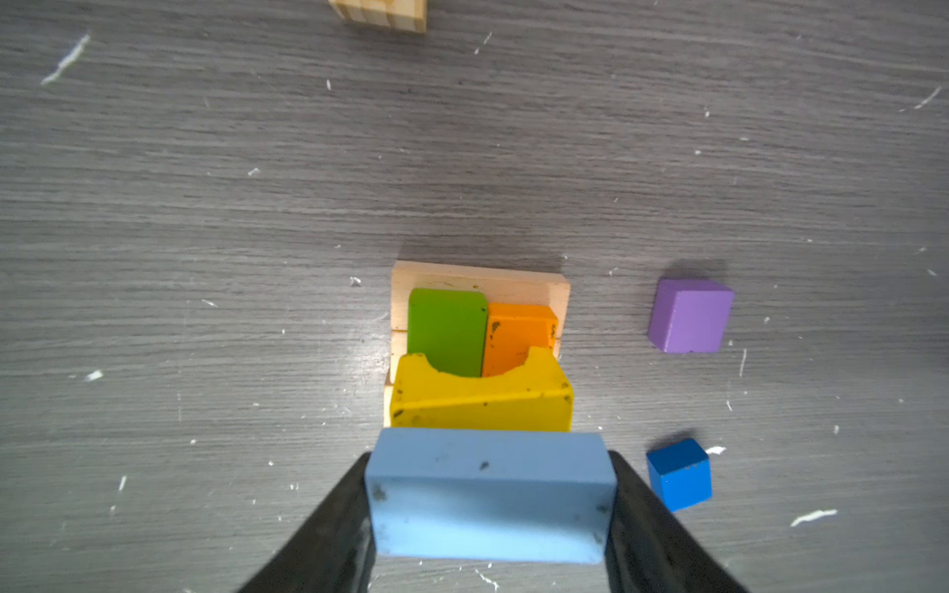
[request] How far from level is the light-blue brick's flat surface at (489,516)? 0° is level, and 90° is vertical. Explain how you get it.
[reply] Normal (right, down, forward): (-0.08, 0.36, -0.93)
Up: (0.09, 0.35, -0.93)
Result: 9°.
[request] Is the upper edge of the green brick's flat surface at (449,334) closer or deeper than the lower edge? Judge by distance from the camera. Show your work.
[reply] Normal (right, down, forward): (0.04, 0.30, -0.95)
Result: Closer.
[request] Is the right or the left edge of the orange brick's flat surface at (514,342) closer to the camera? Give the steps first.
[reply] Normal (right, down, forward): (0.07, 0.27, -0.96)
Result: The left edge.
